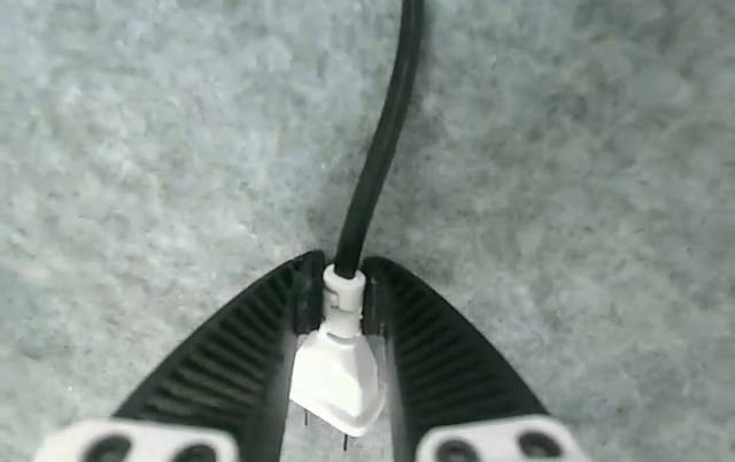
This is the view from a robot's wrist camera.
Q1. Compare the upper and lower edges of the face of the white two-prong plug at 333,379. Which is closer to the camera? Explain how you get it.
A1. Normal (right, down, forward): (-0.22, 0.38, -0.90)
Result: Upper.

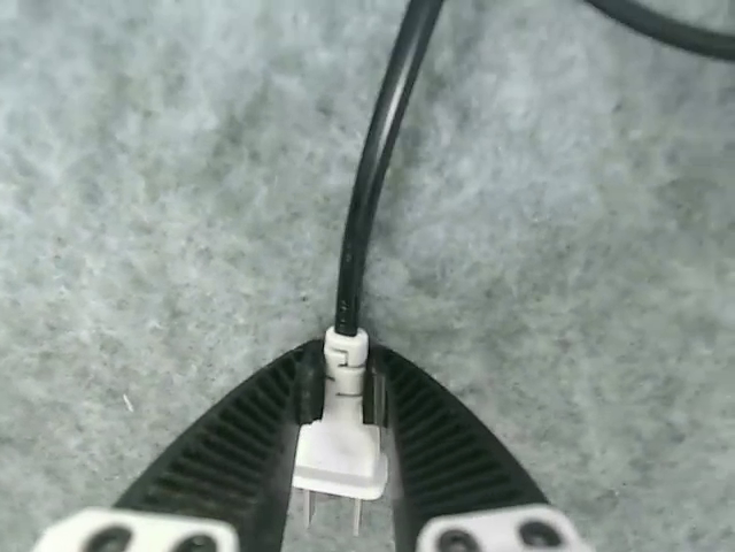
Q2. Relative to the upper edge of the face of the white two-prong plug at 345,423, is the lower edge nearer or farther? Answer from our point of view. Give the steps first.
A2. Normal (right, down, forward): (-0.11, 0.36, -0.93)
Result: Farther.

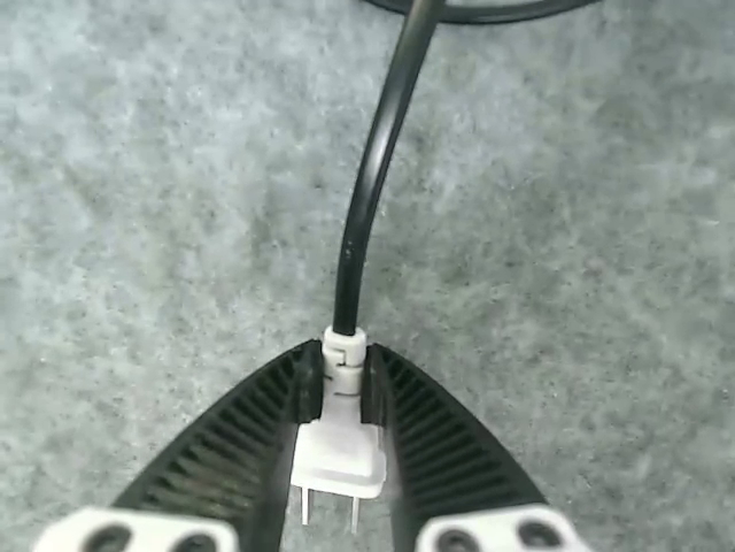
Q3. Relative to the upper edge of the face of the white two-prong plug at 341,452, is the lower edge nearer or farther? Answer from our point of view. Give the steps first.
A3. Normal (right, down, forward): (-0.09, 0.17, -0.98)
Result: Farther.

